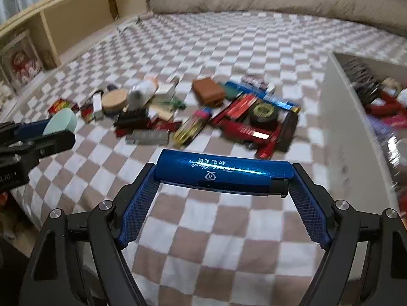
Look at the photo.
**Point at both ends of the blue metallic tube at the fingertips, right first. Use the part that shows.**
(293, 179) and (154, 164)

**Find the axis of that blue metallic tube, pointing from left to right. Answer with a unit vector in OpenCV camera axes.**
x=0.98, y=0.11, z=-0.13

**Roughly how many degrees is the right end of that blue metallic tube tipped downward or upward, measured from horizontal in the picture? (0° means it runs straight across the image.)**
6 degrees downward

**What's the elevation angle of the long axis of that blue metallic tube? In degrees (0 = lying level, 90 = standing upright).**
7 degrees

